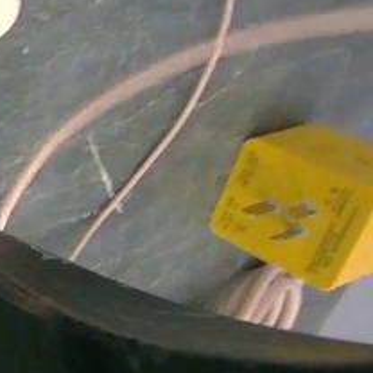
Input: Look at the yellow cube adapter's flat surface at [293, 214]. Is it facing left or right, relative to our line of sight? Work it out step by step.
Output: Normal (right, down, forward): (-0.48, 0.20, -0.85)
Result: Left.
